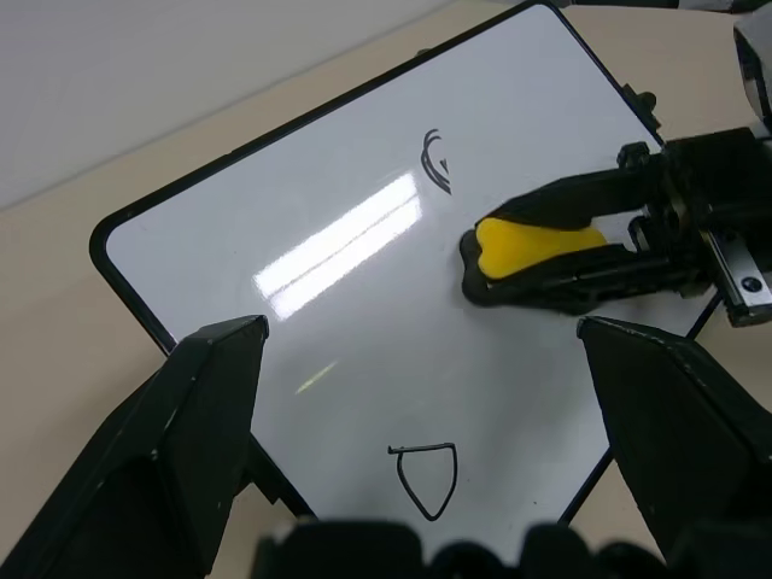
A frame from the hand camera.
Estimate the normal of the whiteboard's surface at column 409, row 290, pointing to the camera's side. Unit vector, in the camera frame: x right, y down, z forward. (0.34, -0.27, -0.90)
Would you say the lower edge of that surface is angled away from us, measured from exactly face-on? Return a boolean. False
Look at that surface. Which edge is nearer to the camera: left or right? The left edge.
